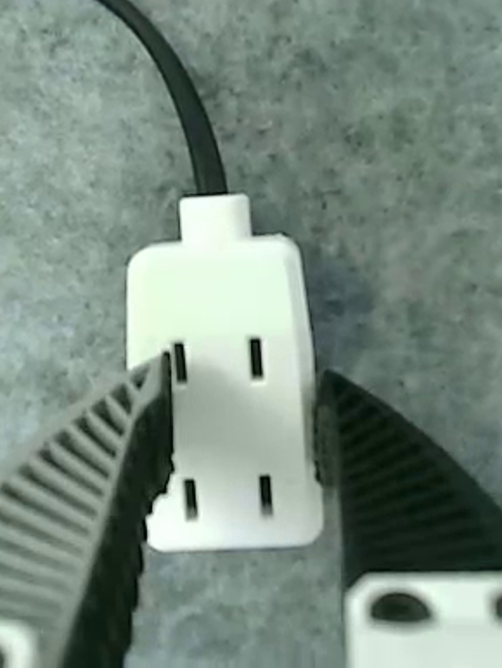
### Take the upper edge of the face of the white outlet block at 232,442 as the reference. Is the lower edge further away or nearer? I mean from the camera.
further away

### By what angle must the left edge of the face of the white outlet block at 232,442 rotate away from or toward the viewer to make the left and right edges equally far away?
turn it 5 degrees toward the viewer

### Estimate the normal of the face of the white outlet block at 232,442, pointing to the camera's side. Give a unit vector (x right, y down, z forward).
x=-0.07, y=0.10, z=-0.99

